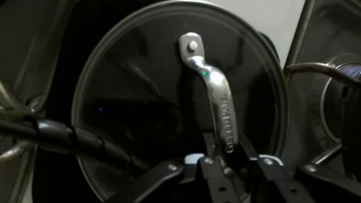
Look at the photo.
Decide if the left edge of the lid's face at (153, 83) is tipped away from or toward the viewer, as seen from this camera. Toward the viewer
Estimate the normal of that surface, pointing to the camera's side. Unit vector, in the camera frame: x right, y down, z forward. (0.33, 0.03, -0.94)
